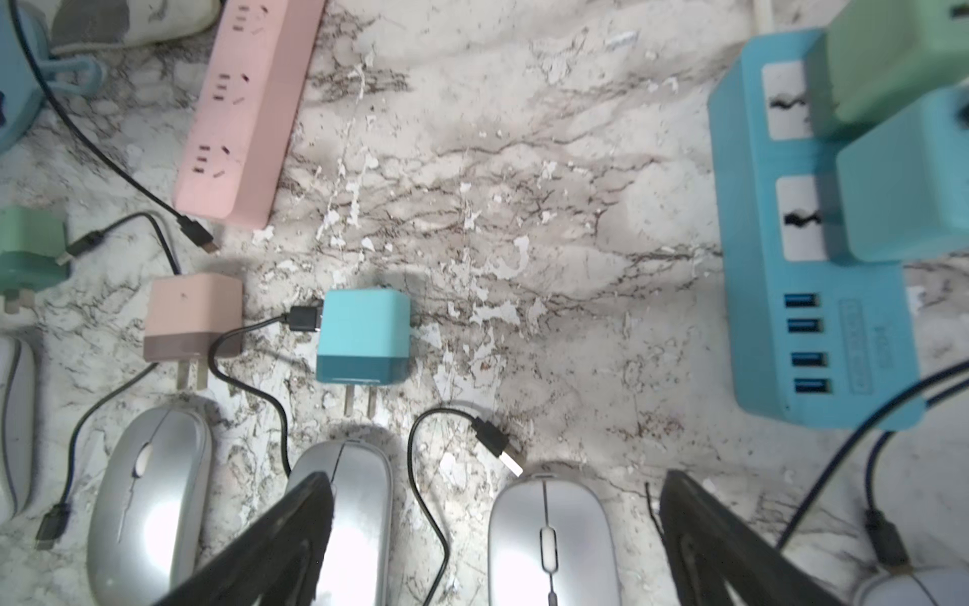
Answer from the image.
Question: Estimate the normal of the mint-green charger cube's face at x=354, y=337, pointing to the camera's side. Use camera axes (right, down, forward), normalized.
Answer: (-0.11, -0.17, -0.98)

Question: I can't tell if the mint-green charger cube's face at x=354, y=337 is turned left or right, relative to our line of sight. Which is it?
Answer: left

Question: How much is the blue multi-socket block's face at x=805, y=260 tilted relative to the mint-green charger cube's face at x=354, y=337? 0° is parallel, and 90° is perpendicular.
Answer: 3°

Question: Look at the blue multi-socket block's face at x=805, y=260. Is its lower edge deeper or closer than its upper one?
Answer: closer

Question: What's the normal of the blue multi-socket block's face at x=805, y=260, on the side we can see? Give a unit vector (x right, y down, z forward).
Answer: (-0.14, -0.14, -0.98)

